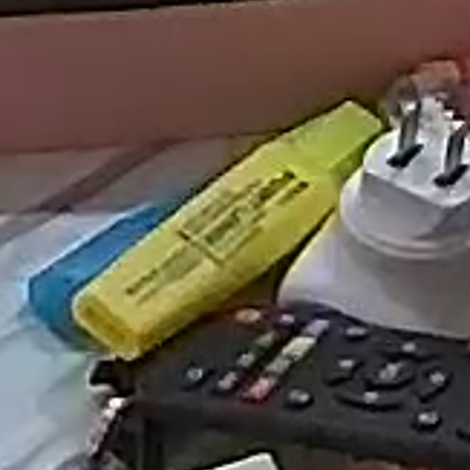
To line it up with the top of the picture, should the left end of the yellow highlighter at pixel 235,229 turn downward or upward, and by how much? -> turn it 39° up
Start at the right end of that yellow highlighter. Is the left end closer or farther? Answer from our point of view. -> closer
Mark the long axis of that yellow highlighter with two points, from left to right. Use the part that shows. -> 91,342 and 374,112
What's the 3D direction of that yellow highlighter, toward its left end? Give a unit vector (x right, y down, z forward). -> (-0.59, 0.50, -0.63)
